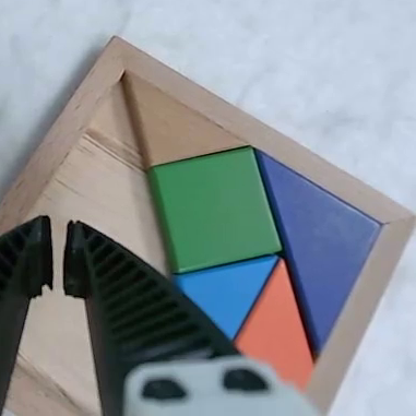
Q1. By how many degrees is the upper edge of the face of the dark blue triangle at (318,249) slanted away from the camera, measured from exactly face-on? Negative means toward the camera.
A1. 2

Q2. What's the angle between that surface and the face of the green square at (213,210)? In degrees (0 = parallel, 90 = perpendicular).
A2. 2 degrees

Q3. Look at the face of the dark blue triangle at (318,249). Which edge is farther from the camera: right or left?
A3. the right edge

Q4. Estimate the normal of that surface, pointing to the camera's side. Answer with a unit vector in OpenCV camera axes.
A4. [0.30, -0.10, -0.95]

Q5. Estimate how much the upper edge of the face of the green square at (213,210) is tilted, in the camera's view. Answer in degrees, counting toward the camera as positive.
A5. -6

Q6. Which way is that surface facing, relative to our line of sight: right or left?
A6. right

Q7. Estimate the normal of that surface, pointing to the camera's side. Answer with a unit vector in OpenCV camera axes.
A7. [0.27, -0.11, -0.96]

